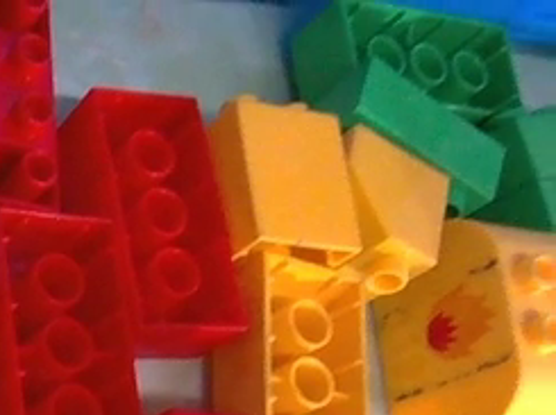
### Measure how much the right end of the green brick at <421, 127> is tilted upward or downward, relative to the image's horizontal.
34 degrees down.

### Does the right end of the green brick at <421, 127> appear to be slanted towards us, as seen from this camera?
No.

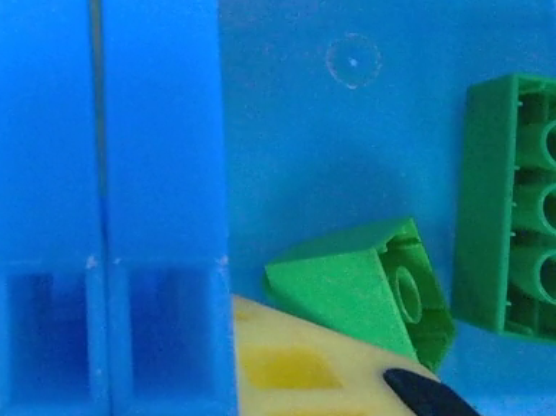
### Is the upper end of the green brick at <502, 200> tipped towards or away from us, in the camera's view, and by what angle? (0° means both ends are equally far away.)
7 degrees away.

